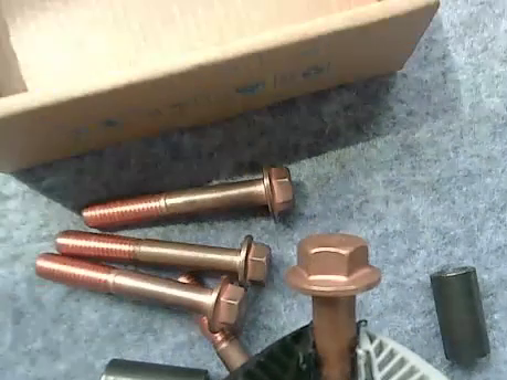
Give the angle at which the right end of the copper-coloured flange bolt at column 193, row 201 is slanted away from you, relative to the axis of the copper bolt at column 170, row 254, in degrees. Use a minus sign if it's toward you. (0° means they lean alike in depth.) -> 4
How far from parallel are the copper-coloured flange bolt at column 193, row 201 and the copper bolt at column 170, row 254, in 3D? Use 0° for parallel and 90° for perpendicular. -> 15°
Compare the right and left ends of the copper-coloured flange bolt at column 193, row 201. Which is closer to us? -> right
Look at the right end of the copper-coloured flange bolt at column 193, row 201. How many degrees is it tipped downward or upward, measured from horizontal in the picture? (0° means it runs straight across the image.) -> up by 9°
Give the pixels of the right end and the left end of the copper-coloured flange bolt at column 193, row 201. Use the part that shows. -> column 292, row 186 and column 83, row 217
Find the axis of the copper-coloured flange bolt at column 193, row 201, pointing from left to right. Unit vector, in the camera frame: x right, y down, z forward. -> [0.97, -0.16, -0.18]
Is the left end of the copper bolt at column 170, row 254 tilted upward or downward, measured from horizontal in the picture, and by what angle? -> up by 7°
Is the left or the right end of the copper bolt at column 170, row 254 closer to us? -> right
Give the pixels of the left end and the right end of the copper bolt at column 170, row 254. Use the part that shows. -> column 55, row 240 and column 269, row 265
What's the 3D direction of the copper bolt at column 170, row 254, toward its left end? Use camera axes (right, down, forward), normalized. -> [-0.96, -0.10, 0.25]
